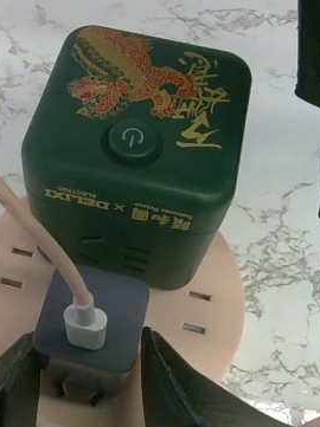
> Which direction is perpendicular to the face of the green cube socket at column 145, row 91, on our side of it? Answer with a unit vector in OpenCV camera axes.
(0.16, -0.51, -0.84)
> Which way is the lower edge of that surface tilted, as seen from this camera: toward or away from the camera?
toward the camera
